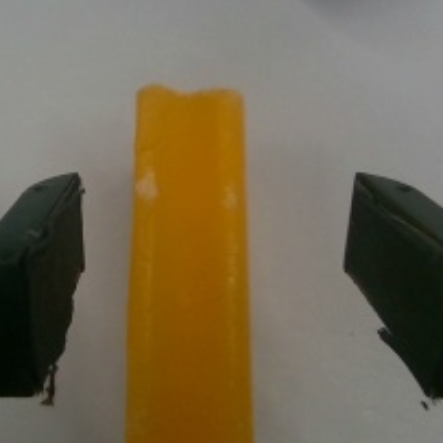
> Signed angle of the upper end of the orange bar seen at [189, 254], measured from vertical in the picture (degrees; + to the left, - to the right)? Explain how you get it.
Ends: upper [187, 85]; lower [192, 442]
Result: 1
